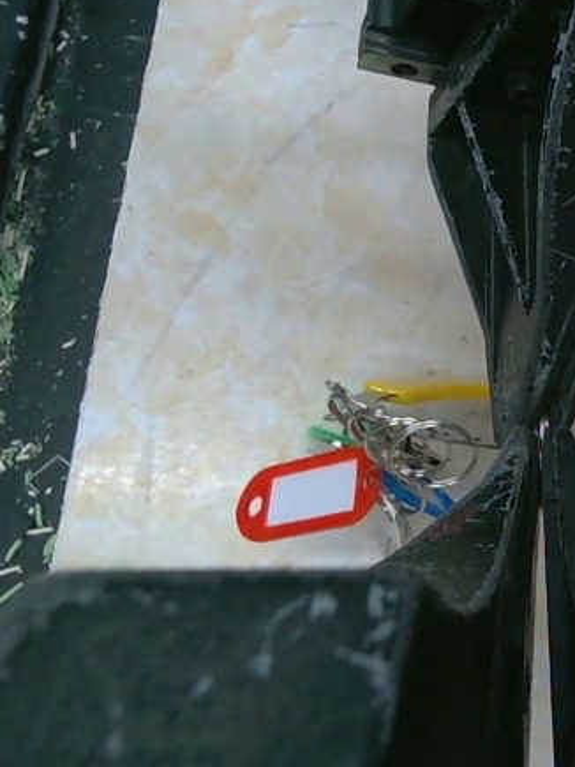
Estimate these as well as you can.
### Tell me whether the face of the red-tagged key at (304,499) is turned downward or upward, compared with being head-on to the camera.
Up

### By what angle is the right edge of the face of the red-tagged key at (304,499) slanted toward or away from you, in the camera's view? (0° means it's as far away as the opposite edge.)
45° toward

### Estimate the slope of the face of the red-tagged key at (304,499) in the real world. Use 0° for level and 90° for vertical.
42°

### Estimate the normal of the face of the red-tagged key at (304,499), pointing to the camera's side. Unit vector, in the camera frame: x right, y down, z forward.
(-0.70, -0.32, -0.64)

